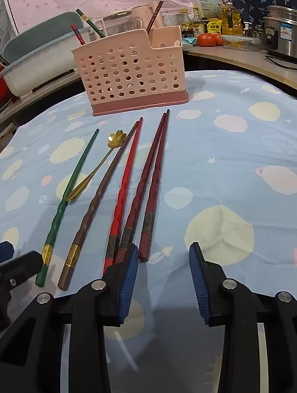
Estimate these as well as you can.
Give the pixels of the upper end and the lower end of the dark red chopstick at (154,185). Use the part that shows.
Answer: (168,109) and (142,261)
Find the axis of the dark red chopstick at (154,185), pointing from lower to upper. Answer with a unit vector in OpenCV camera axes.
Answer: x=0.14, y=-0.77, z=0.62
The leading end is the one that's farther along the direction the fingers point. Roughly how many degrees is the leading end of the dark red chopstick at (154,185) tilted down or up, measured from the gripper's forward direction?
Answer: Up by 38 deg.
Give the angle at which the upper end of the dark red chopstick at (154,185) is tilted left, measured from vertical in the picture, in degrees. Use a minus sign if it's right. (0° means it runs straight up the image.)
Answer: -10
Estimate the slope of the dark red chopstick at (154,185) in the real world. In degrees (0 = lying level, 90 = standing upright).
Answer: 1 deg.
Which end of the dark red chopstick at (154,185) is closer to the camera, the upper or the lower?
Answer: Lower.
